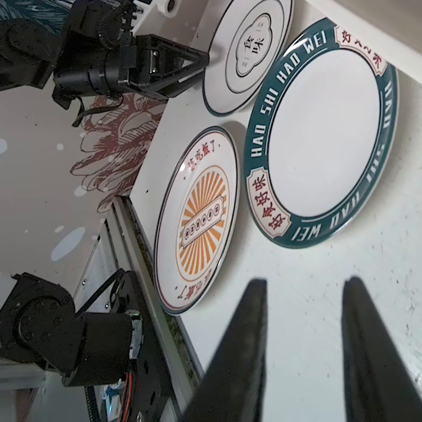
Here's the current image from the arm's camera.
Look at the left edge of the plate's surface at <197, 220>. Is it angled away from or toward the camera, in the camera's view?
Away.

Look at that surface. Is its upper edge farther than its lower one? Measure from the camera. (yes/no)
Yes.

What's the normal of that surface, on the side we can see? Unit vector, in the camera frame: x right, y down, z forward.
[-0.86, -0.19, -0.47]

